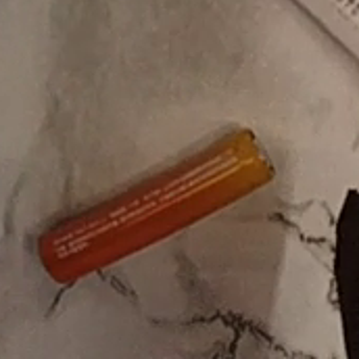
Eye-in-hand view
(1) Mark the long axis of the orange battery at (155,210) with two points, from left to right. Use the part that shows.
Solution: (43,264) and (263,151)
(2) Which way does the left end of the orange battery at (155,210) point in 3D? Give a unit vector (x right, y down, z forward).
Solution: (-0.86, 0.47, 0.22)
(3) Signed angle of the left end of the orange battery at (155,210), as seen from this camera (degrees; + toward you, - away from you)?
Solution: -16
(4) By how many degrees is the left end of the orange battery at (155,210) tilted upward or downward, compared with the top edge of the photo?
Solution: 27° down
